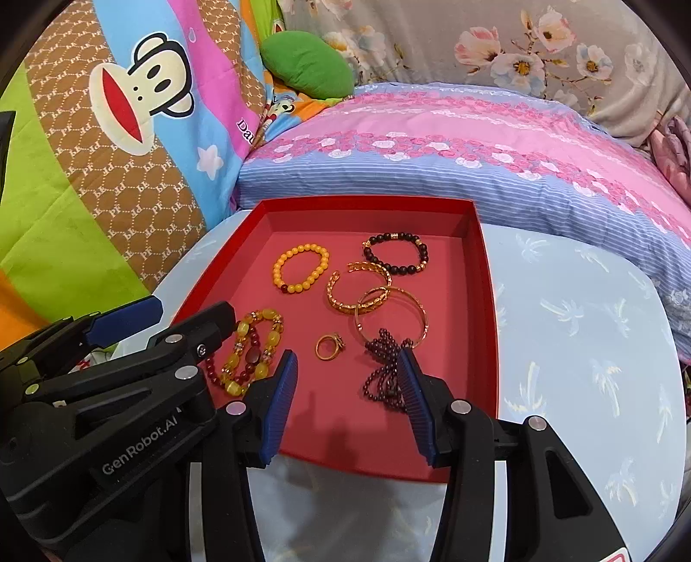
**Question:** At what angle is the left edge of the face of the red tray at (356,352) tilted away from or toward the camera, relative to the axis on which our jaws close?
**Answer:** Away by 9°

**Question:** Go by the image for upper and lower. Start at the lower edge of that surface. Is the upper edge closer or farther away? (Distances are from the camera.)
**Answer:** Farther away

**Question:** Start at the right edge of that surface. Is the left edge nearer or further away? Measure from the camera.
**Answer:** Further away

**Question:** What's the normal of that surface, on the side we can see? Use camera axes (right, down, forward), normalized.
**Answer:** x=-0.16, y=-0.67, z=-0.73

